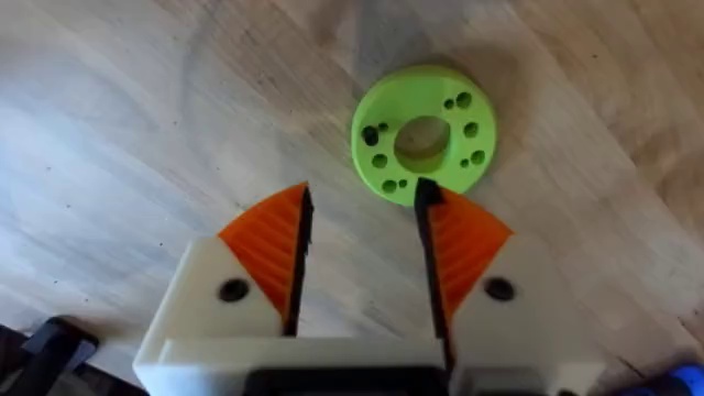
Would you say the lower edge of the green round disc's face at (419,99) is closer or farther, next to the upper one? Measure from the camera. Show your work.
Normal (right, down, forward): (0.01, 0.48, -0.88)
Result: farther

